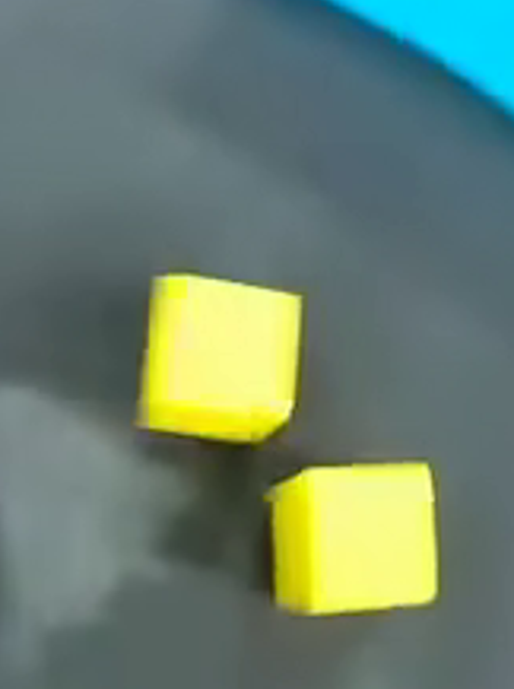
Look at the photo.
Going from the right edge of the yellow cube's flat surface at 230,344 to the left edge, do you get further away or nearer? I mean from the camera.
Nearer.
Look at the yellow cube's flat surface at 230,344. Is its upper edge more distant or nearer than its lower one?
More distant.
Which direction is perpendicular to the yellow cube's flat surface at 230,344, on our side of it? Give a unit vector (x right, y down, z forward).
(0.22, -0.30, -0.93)
